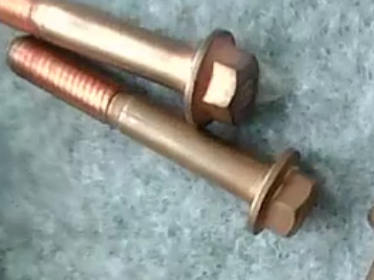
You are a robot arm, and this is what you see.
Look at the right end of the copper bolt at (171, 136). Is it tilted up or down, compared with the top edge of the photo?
Down.
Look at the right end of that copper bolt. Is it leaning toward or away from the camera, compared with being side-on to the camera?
Toward.
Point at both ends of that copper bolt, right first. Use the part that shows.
(308, 212) and (9, 47)
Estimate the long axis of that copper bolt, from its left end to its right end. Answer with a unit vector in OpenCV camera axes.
[0.81, 0.44, -0.40]
